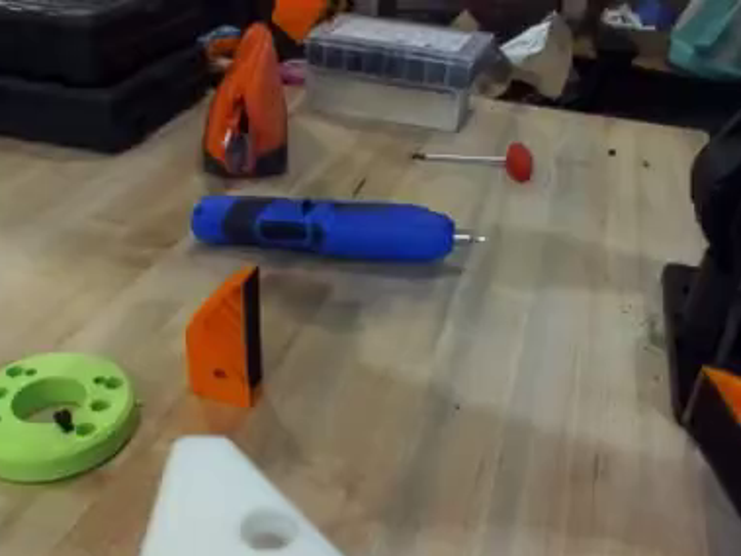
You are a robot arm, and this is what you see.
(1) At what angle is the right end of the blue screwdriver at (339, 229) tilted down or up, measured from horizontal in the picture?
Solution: Down by 4 degrees.
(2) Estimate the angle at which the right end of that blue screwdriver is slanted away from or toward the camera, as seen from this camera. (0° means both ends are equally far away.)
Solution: Toward the camera by 7 degrees.
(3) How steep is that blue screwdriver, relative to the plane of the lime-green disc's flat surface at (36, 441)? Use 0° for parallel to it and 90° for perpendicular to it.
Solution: 2 degrees.
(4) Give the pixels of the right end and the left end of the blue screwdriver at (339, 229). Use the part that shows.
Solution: (483, 240) and (192, 217)
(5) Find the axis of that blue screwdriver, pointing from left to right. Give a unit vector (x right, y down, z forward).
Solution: x=0.99, y=0.08, z=-0.07
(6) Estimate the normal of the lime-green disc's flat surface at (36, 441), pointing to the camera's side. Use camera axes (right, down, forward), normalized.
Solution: x=0.06, y=-0.85, z=-0.52
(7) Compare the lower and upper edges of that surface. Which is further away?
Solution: The upper edge.
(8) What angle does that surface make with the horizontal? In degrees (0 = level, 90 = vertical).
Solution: 1 degree.
